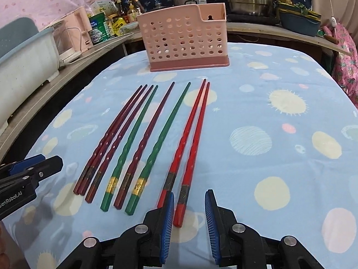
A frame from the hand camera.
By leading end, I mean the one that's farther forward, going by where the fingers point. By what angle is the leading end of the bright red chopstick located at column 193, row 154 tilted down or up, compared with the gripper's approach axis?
37 degrees up
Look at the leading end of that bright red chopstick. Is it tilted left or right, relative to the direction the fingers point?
right
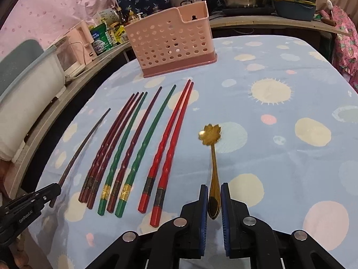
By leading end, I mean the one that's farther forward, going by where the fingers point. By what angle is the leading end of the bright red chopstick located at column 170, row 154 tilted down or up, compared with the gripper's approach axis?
38 degrees up
